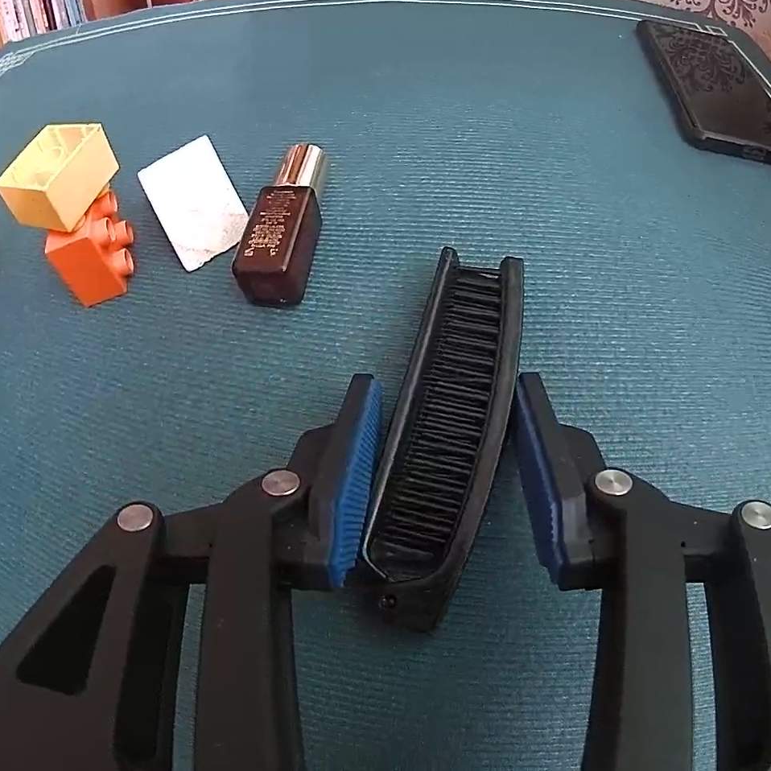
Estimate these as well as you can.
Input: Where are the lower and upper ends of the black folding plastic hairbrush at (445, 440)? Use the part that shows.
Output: (394, 625) and (491, 252)
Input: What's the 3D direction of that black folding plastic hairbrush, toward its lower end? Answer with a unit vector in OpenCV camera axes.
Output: x=-0.29, y=0.88, z=-0.38
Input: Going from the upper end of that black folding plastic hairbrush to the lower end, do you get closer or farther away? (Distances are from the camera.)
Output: Closer.
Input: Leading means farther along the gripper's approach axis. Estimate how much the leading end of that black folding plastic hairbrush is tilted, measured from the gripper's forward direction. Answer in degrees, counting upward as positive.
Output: 36
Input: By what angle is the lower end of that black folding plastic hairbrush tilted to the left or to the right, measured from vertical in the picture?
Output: 15° left.
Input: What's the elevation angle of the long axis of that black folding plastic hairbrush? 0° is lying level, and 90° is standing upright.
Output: 3°.
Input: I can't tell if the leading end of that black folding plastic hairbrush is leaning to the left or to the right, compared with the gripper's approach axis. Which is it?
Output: Right.
